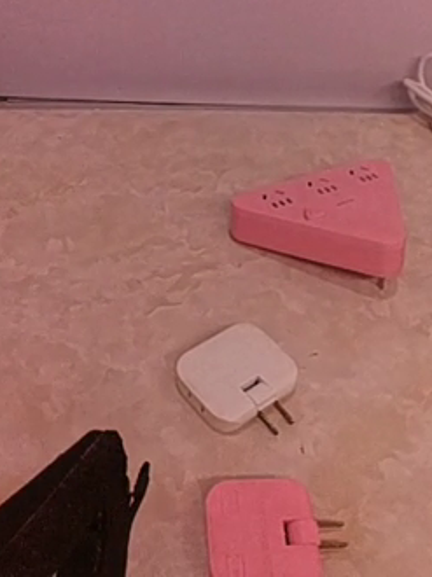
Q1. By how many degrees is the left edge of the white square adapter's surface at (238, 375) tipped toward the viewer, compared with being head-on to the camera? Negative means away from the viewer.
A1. 5

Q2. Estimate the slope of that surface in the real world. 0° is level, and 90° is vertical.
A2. 2°

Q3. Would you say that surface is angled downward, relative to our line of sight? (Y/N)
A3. N

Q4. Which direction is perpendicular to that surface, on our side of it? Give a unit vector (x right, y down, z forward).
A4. (0.06, -0.64, -0.76)

